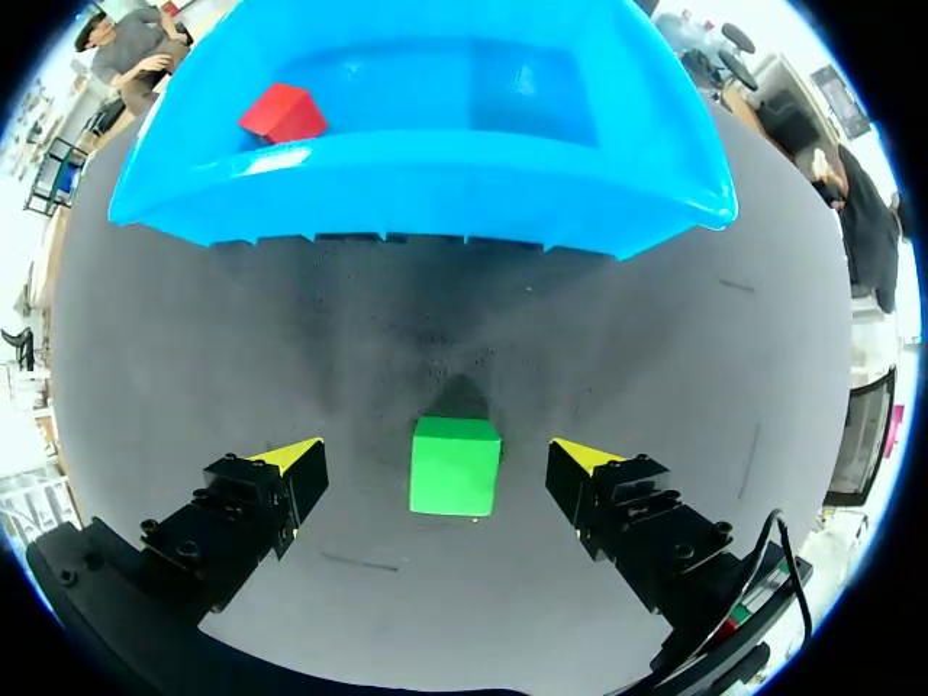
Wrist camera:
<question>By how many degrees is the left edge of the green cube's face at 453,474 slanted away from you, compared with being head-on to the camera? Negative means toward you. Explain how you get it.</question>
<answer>Normal (right, down, forward): [0.06, 0.02, -1.00]
Result: -2</answer>
